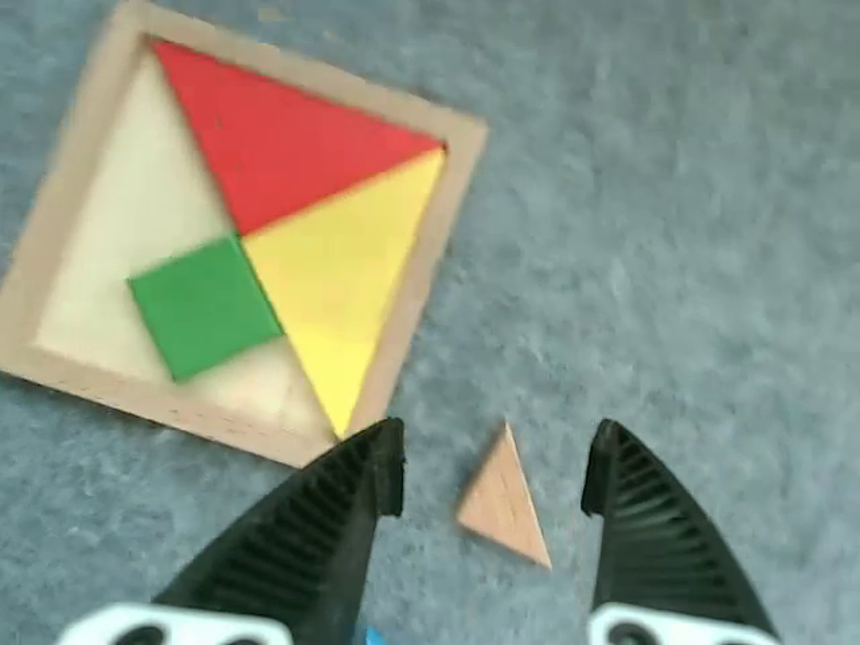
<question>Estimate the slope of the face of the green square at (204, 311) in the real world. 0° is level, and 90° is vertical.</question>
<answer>1°</answer>
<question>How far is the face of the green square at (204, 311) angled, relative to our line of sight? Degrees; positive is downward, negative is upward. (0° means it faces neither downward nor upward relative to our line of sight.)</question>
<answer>-4</answer>
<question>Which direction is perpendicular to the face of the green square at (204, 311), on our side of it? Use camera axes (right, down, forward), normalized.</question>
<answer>x=0.03, y=-0.05, z=-1.00</answer>
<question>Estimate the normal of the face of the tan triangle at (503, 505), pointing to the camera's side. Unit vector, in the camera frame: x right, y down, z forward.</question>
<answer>x=0.05, y=-0.03, z=-1.00</answer>
